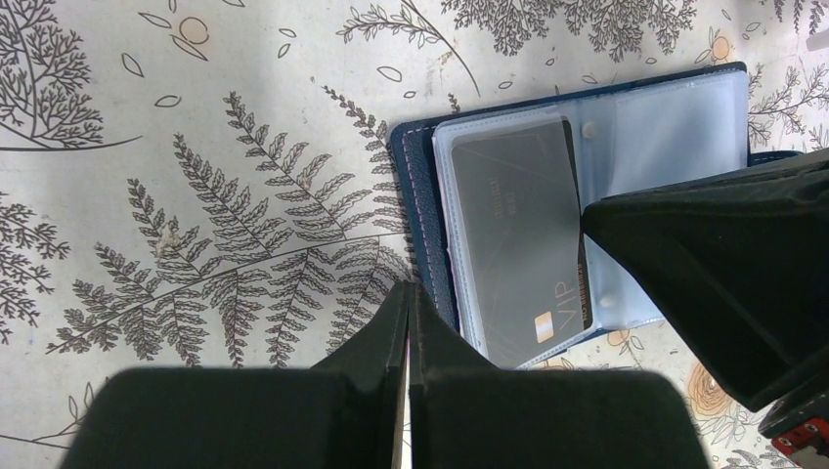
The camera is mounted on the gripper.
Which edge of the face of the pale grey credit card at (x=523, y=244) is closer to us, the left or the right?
Left
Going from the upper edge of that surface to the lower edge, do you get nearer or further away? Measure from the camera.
Further away
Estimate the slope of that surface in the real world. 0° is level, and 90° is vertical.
0 degrees
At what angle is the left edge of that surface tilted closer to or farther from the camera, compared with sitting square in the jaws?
Closer by 19 degrees
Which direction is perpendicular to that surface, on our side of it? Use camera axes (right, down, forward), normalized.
[0.32, 0.14, -0.94]
